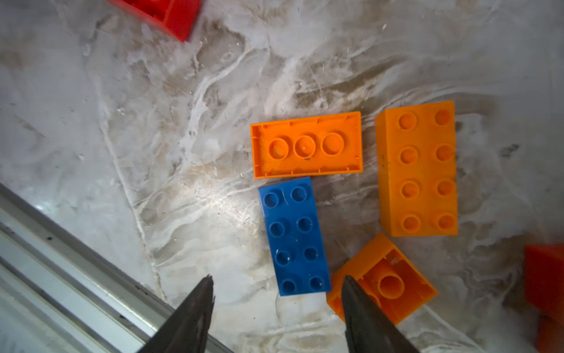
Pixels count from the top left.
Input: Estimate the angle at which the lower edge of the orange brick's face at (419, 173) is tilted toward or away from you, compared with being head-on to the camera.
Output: 5 degrees away
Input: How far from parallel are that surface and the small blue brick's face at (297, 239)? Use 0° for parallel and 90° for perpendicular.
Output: 5 degrees
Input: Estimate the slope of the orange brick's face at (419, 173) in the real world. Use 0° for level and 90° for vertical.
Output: 2 degrees
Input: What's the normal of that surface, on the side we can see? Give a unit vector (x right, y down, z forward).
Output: x=-0.18, y=0.09, z=-0.98
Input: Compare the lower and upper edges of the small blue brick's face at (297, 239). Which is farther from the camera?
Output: lower
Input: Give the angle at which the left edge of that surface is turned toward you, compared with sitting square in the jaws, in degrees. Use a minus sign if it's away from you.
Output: -7
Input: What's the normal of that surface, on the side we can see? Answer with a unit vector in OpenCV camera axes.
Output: x=-0.09, y=0.08, z=-0.99
